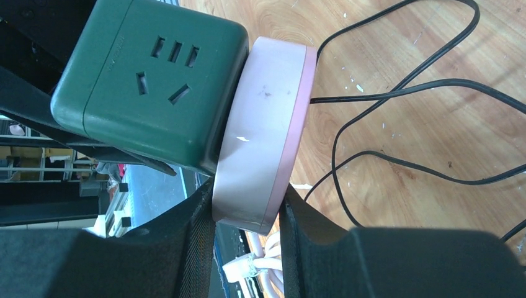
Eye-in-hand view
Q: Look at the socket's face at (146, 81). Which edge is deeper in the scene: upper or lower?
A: Upper.
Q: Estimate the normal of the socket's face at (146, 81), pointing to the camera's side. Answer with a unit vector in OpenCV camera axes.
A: (0.06, -0.16, -0.99)
